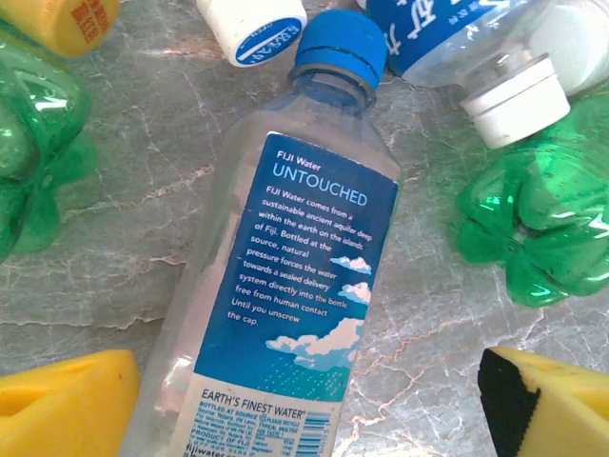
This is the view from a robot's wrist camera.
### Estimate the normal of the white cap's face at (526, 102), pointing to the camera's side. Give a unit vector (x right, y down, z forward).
(0.00, 0.29, -0.96)

